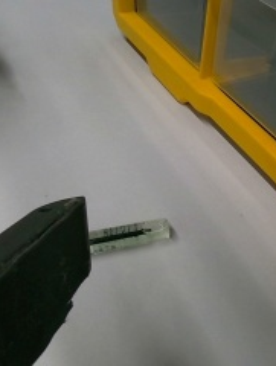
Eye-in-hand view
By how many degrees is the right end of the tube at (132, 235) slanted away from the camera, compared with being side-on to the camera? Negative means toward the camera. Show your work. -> Ends: right (174, 228); left (88, 244)
Axis, left to right (right, down, forward): x=0.99, y=-0.15, z=0.05
Result: 1
